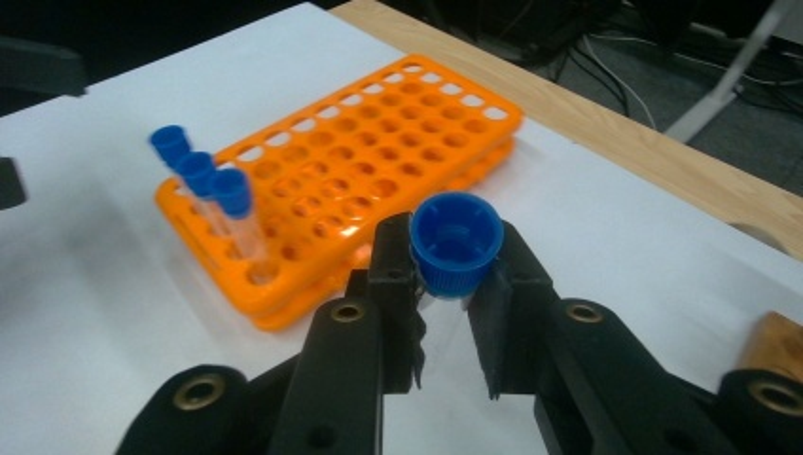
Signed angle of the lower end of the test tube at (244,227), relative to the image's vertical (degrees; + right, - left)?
20
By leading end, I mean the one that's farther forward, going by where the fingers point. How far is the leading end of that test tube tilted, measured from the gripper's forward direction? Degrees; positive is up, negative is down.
-54
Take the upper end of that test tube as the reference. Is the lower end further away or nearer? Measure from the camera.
Further away.
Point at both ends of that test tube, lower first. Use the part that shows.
(264,283) and (224,170)
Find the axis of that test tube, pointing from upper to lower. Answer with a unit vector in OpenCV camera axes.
(-0.10, 0.58, 0.81)
